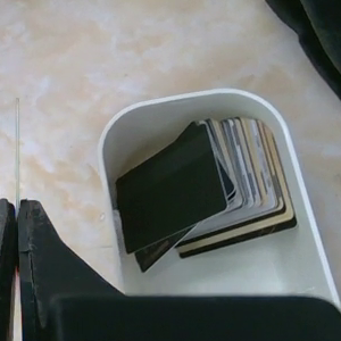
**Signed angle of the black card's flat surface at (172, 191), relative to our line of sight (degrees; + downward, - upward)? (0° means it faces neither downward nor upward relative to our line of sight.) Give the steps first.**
Normal (right, down, forward): [-0.68, -0.19, -0.71]
Result: -13

